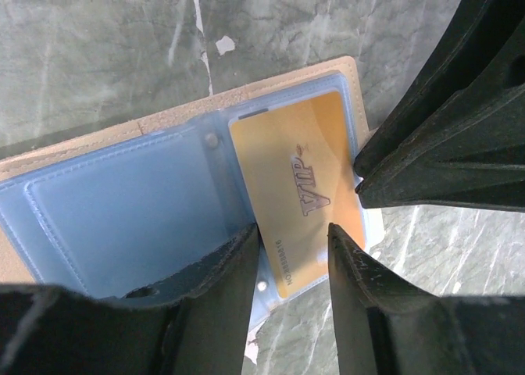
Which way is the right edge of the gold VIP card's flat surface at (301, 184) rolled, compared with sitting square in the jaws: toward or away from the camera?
away
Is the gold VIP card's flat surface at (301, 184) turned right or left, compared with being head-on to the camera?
right
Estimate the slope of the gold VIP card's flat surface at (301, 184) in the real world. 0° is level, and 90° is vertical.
2°
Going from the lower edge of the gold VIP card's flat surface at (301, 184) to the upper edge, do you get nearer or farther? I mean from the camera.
nearer
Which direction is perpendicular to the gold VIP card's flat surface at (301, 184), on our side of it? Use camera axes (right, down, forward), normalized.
[0.42, 0.18, -0.89]
